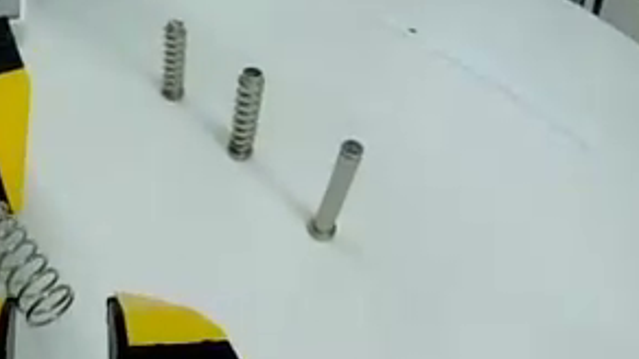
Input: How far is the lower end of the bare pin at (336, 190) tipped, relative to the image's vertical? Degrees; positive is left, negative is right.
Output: 21
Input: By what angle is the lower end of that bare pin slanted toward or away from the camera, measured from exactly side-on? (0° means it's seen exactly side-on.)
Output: away by 42°
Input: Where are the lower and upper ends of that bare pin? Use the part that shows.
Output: (316, 239) and (354, 140)
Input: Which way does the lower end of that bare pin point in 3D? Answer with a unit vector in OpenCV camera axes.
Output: [-0.25, 0.71, 0.66]
